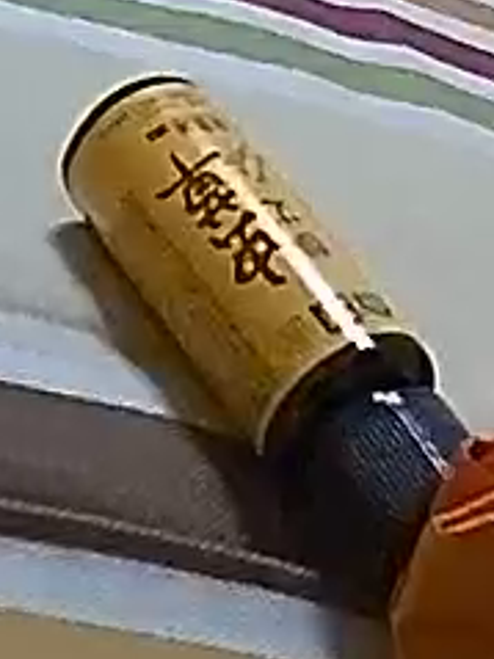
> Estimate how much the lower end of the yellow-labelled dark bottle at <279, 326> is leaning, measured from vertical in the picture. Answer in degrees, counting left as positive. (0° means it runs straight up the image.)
-34
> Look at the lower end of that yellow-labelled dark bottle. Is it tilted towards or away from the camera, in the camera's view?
towards
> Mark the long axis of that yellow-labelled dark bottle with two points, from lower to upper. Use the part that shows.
<434, 567> and <110, 94>
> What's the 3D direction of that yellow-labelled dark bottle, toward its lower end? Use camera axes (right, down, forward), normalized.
x=0.49, y=0.71, z=-0.51
